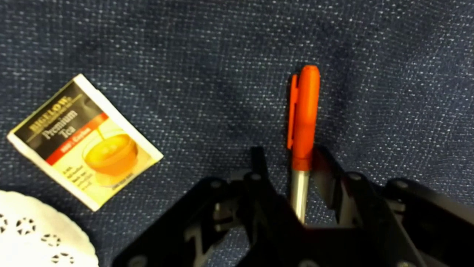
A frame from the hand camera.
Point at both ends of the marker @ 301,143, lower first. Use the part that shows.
297,222 and 306,65
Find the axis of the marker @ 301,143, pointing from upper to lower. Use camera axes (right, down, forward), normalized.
x=0.01, y=0.96, z=0.27
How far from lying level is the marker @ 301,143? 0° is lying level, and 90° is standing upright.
2°
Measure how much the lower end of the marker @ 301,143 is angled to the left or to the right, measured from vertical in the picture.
left by 3°
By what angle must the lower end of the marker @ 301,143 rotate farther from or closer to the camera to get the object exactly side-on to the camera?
turn it closer to the camera by 19°
